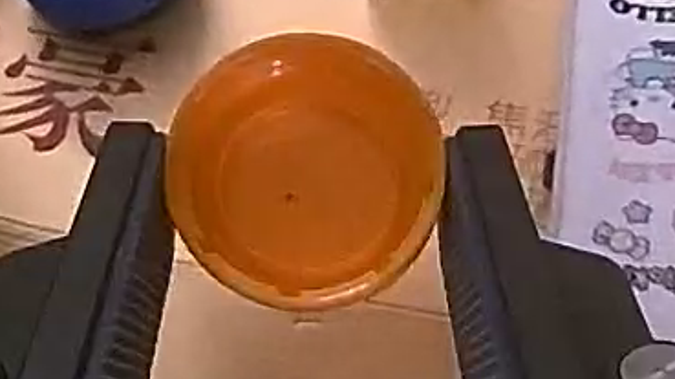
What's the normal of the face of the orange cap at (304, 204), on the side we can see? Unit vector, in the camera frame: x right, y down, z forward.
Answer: x=-0.09, y=-0.23, z=-0.97
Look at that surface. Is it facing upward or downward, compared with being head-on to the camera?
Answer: up
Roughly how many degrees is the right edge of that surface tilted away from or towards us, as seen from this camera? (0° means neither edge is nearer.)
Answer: 7 deg towards
